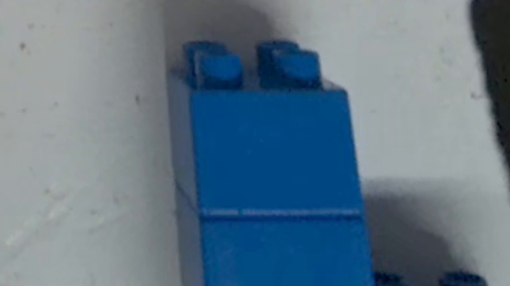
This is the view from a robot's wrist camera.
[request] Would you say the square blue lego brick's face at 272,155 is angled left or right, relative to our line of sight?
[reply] Right
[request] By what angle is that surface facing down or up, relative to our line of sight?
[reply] Down by 7°
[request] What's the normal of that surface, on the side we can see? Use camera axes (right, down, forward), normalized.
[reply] [0.18, 0.12, -0.98]
